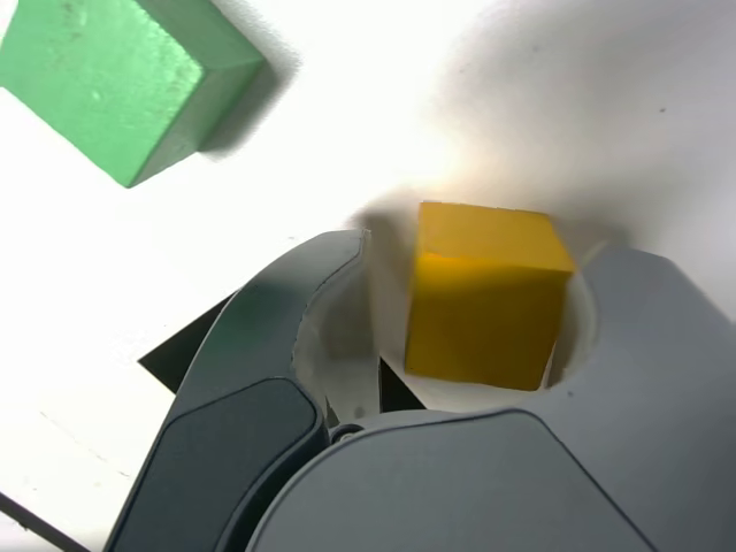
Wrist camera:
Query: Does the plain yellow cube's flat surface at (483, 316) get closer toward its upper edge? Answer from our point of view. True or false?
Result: true
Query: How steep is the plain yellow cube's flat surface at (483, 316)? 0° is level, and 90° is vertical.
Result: 5 deg
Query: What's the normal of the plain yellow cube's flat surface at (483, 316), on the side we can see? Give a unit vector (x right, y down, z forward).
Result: x=-0.20, y=0.44, z=-0.88
